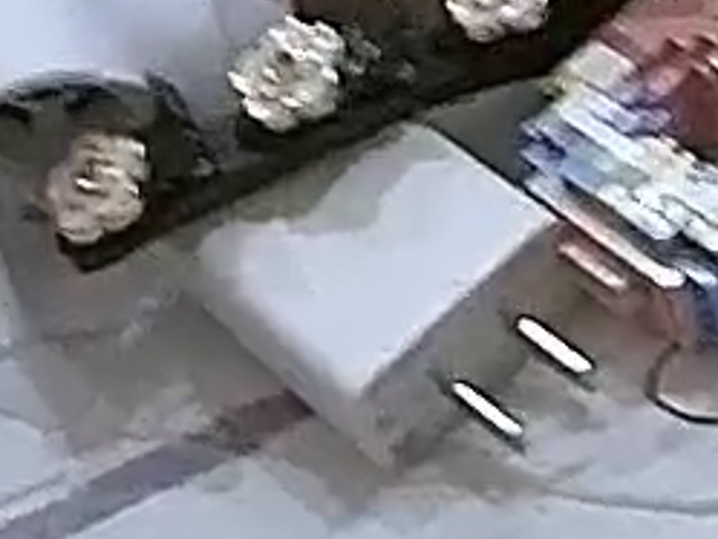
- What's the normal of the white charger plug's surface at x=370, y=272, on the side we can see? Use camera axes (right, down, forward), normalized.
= [-0.24, -0.55, -0.80]
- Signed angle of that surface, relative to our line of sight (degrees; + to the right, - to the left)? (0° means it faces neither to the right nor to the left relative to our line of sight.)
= -17
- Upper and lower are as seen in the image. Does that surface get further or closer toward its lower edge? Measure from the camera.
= closer
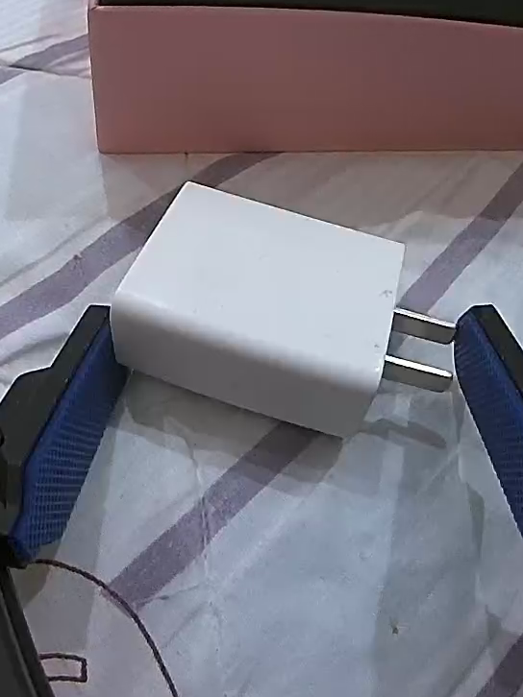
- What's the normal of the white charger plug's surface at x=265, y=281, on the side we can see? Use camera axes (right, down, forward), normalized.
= [0.13, -0.51, -0.85]
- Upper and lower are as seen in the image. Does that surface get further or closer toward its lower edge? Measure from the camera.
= closer
